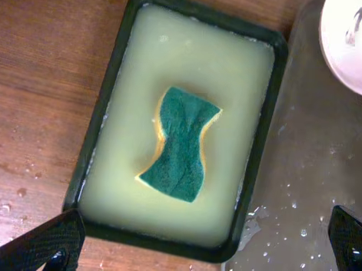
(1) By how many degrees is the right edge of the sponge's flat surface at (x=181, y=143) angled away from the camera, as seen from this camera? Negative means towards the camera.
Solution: -2
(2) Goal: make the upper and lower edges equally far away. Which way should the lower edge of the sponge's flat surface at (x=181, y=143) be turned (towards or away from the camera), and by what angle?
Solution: Turn it 6° towards the camera.
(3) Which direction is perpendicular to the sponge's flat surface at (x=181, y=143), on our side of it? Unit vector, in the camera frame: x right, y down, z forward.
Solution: (-0.03, 0.08, -1.00)
